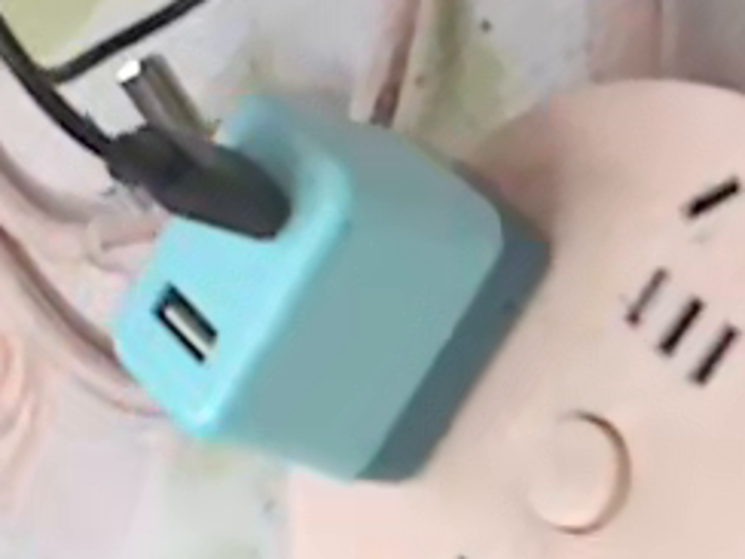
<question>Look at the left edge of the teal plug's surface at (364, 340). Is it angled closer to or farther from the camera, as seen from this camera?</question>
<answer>Closer.</answer>
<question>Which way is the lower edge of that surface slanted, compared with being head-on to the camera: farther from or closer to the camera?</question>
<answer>Farther.</answer>
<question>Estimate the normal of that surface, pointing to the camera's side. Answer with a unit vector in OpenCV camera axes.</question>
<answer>(0.58, 0.52, -0.62)</answer>
